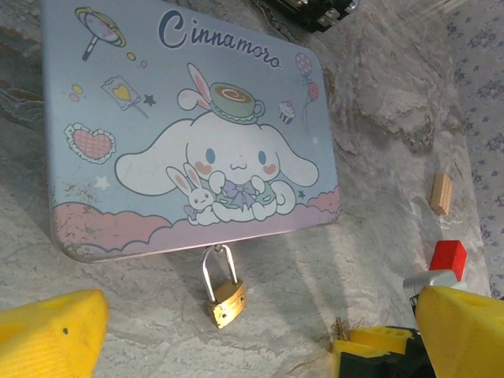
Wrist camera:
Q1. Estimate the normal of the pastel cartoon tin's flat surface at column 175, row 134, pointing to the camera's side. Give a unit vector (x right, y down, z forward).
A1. [0.58, -0.14, -0.80]

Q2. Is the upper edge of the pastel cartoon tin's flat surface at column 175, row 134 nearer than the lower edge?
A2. No.

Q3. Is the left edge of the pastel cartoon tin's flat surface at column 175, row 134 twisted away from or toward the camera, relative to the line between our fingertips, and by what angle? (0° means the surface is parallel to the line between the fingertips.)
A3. 37 deg toward.

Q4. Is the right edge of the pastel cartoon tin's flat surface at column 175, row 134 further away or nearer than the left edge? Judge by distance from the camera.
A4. Further away.

